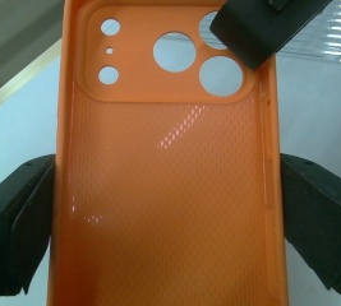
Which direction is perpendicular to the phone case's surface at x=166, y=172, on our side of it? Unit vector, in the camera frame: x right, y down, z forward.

(0.11, -0.14, -0.98)

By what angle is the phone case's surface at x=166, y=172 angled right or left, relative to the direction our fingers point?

0°

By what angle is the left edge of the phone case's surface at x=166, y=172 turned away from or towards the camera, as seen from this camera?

towards by 6°

